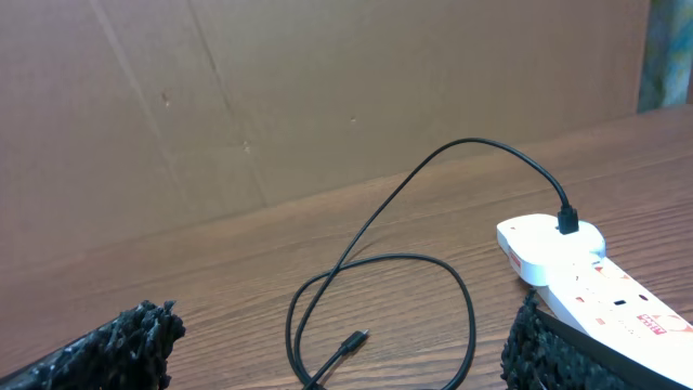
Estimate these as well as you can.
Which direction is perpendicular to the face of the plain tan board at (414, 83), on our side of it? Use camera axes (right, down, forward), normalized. x=0.02, y=0.41, z=-0.91
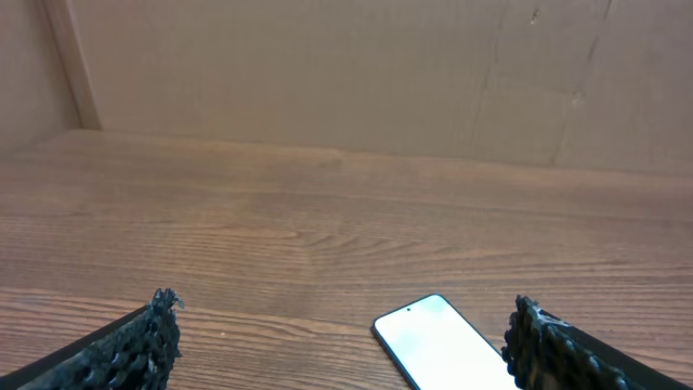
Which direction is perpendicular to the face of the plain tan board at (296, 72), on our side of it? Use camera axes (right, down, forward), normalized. x=-0.08, y=0.48, z=-0.88
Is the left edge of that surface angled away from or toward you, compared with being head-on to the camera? away
